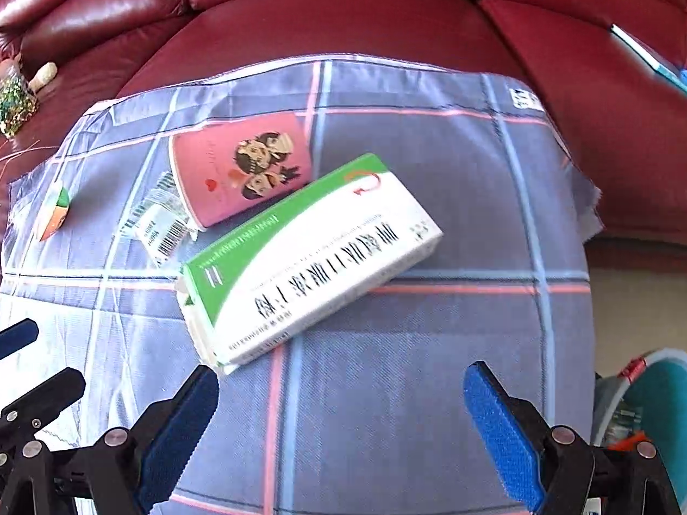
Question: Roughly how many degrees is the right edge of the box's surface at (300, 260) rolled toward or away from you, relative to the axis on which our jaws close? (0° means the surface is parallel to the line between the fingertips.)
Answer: 5 degrees toward me

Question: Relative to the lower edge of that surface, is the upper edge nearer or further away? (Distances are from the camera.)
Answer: further away

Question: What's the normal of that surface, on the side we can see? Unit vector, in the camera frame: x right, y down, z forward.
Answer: x=-0.07, y=-0.42, z=-0.91

